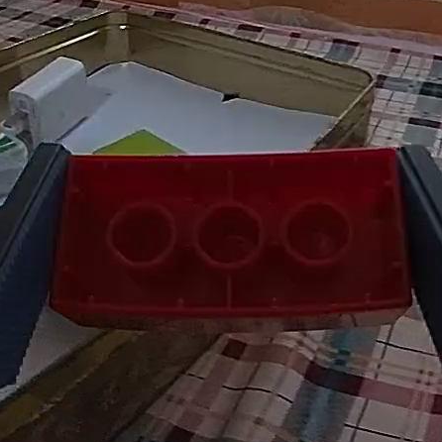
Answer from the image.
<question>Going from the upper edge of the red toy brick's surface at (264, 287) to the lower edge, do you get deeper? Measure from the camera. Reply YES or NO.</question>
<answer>NO</answer>
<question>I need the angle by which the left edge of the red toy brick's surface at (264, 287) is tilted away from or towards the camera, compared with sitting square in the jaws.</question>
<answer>8° away from the camera</answer>
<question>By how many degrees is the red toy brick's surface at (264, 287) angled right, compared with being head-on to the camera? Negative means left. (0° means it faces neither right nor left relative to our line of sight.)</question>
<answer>-5</answer>
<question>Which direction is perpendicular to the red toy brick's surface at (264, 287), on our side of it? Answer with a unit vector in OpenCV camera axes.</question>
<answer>(-0.15, -0.25, -0.96)</answer>
